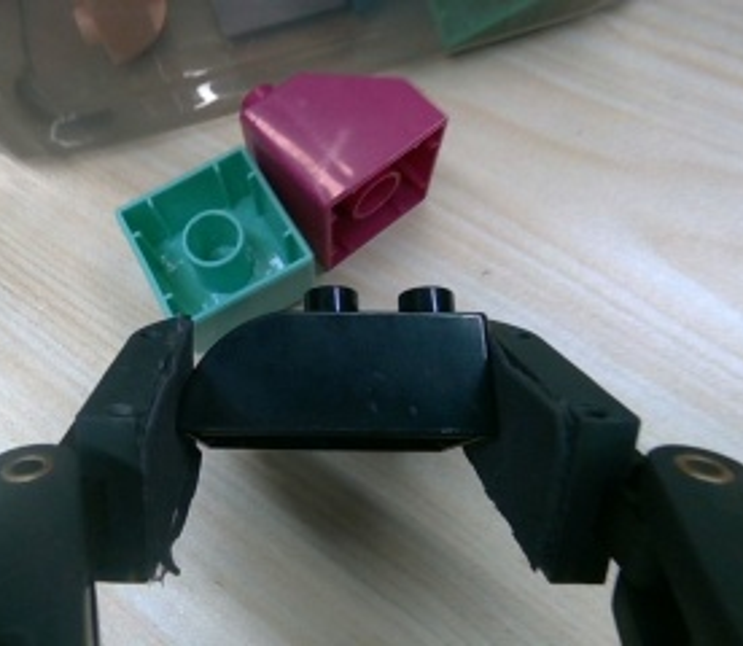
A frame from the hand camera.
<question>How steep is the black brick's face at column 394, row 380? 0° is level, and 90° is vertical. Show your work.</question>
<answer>Normal (right, down, forward): (0.29, -0.34, -0.90)
Up: (0.05, -0.31, -0.95)
Result: 14°</answer>
